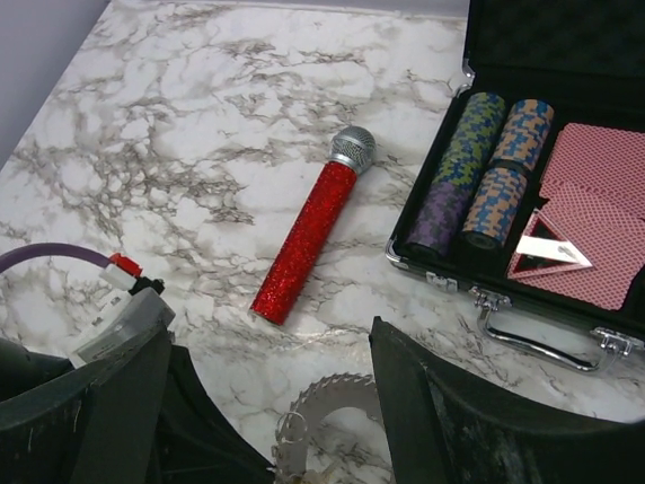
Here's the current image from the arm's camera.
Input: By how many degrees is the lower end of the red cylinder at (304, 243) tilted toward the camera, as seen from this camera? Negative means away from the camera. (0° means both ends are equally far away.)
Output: 12
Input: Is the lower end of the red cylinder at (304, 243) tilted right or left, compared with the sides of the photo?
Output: Left.
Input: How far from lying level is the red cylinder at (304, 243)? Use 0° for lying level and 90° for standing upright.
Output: 2°.
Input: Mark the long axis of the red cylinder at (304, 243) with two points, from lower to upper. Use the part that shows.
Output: (268, 320) and (341, 163)
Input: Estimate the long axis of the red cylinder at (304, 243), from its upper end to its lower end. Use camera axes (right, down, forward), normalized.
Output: (-0.41, 0.89, -0.21)
